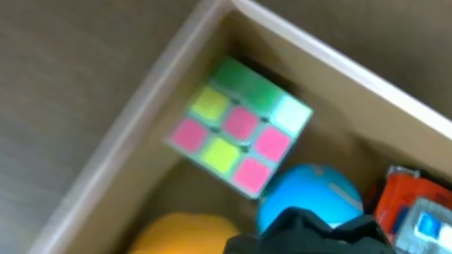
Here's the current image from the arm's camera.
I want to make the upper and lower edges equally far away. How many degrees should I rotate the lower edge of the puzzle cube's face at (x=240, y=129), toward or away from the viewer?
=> turn it 8° away from the viewer
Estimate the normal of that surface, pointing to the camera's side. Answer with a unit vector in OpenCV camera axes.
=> x=-0.01, y=-0.15, z=-0.99
